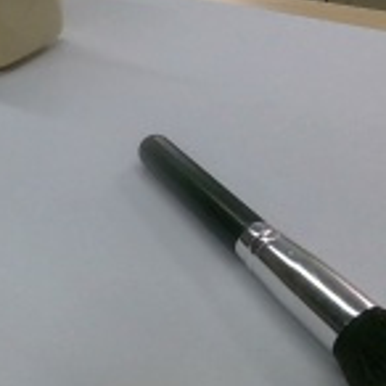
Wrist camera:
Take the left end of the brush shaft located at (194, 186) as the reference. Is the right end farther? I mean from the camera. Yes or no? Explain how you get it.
Ends: right (247, 234); left (144, 140)
Axis, left to right (right, down, forward): [0.55, 0.52, -0.65]
Result: No.

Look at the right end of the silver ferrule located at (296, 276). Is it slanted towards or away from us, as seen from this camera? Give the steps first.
Ends: right (352, 327); left (245, 230)
Axis, left to right (right, down, forward): [0.53, 0.51, -0.68]
Result: Towards us.

